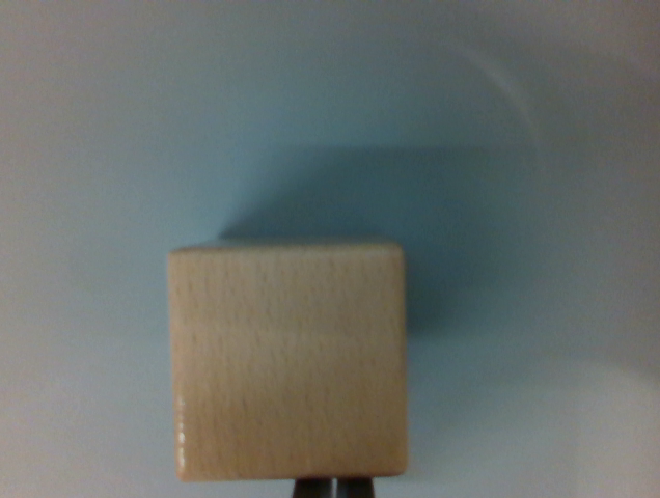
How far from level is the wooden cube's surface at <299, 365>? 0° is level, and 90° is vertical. 3°.
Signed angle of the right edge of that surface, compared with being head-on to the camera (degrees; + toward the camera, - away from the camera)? 3
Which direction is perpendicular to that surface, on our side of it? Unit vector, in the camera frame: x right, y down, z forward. [-0.01, 0.03, -1.00]
